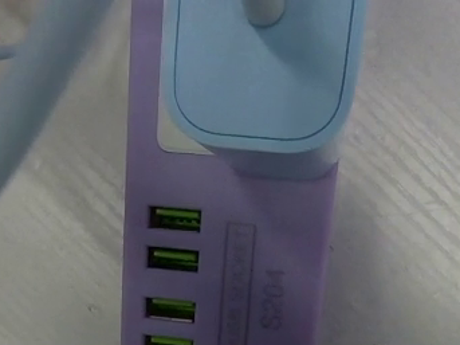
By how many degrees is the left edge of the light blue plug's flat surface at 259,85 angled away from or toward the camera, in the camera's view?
Away by 8 degrees.
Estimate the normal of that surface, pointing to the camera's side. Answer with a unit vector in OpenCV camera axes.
[-0.18, -0.06, -0.98]
